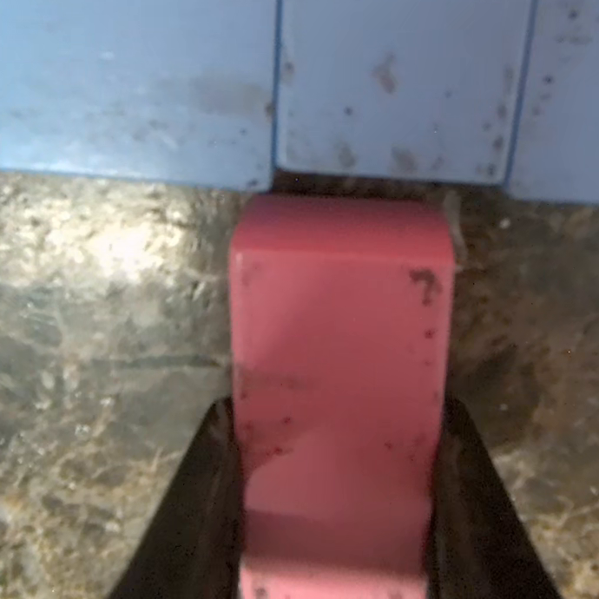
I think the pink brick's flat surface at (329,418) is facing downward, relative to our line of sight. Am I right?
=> yes
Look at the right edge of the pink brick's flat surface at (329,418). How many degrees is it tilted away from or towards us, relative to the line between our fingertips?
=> towards by 2°
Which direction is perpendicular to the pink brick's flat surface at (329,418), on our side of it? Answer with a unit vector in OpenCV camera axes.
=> x=-0.08, y=0.54, z=-0.84
